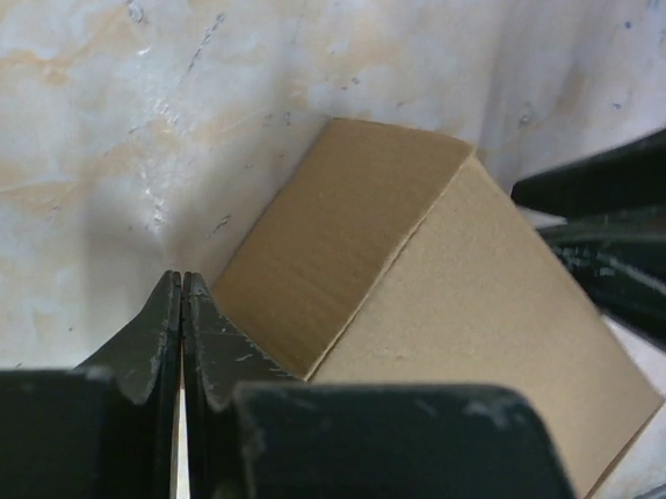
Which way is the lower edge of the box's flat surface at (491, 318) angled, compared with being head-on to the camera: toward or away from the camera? away from the camera
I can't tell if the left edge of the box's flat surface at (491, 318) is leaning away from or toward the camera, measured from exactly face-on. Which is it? toward the camera
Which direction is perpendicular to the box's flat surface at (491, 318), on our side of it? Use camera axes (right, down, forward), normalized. x=0.62, y=0.29, z=-0.73
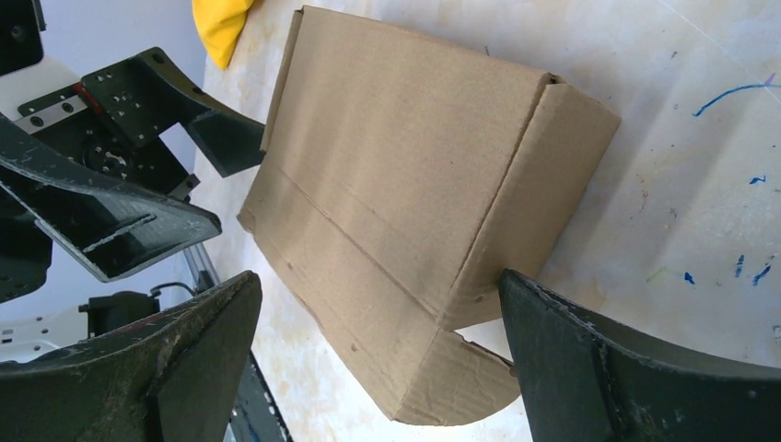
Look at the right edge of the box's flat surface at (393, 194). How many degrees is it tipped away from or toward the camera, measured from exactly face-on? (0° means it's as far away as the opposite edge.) toward the camera by 47°
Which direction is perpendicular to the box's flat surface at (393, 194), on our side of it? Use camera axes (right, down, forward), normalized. x=-0.73, y=-0.06, z=-0.68
